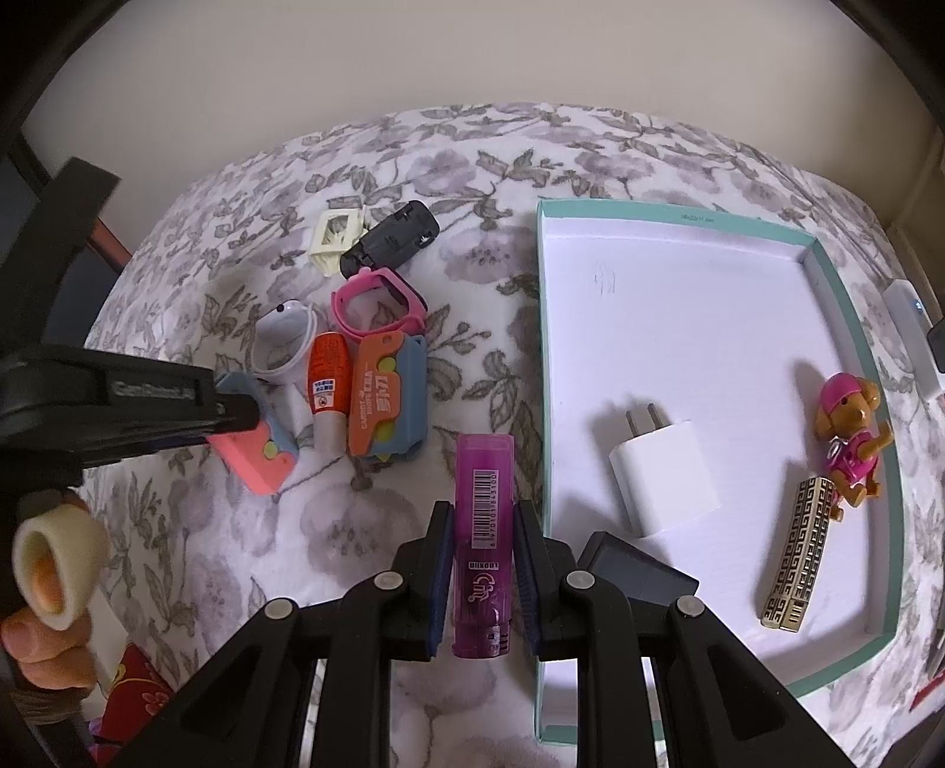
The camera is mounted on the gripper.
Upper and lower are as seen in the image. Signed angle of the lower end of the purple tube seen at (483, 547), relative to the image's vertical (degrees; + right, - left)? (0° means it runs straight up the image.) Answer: -1
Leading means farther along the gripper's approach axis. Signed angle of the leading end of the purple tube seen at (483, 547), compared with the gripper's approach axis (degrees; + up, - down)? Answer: 62
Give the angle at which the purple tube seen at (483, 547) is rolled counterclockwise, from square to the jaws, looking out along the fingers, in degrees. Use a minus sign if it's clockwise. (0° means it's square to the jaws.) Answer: -1
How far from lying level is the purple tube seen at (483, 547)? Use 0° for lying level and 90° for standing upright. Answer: 7°
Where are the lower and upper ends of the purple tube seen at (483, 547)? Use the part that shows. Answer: (482, 658) and (485, 434)
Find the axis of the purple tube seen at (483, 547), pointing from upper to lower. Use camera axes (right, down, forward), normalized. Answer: (-0.02, 0.95, -0.32)
